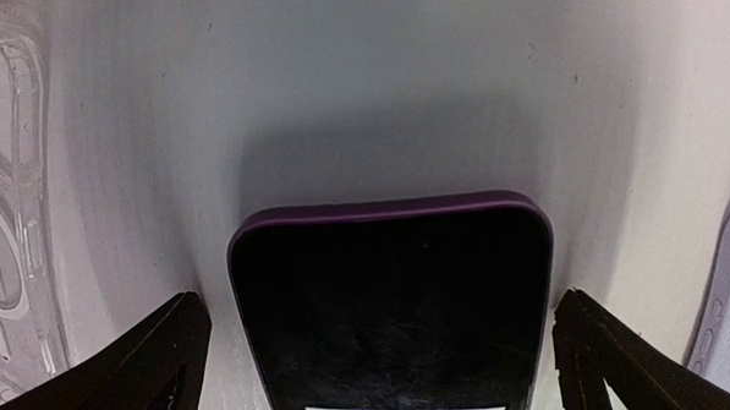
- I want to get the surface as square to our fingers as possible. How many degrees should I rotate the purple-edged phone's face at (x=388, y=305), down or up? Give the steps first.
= Normal (right, down, forward): [-0.02, 0.37, -0.93]
Fingers: [0.03, -0.62, 0.78]
Result: Turn it 16° down
